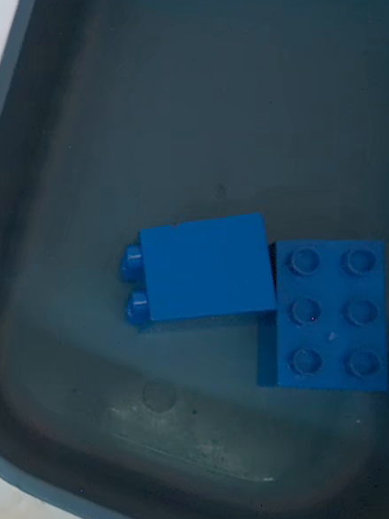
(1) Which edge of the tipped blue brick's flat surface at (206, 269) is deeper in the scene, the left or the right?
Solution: right
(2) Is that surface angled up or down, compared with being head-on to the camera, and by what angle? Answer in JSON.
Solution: {"direction": "up", "degrees": 13}
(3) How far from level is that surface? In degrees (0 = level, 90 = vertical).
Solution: 1°
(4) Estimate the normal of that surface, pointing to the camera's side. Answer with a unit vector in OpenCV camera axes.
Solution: (0.18, -0.23, -0.96)
